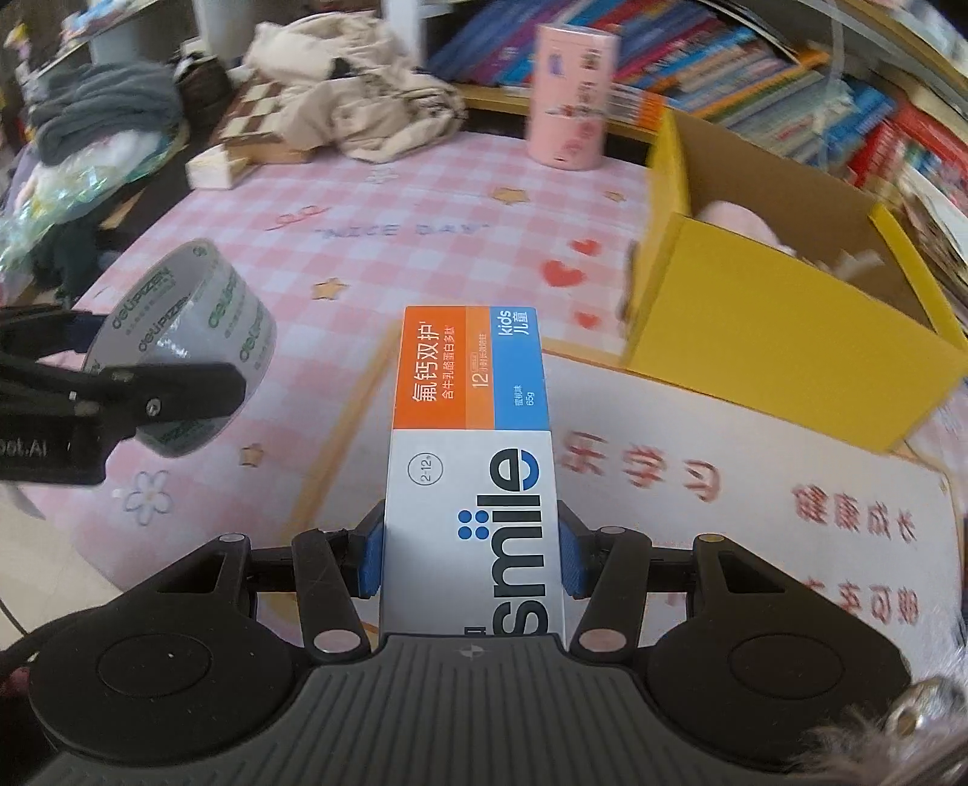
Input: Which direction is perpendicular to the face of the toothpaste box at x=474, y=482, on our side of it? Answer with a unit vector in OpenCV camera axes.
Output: [0.04, -0.54, -0.84]
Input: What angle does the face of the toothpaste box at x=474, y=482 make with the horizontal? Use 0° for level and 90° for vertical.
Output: 3 deg
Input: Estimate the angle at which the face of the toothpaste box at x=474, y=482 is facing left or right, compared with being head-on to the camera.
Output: 2 deg right
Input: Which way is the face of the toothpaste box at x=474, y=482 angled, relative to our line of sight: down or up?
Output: up
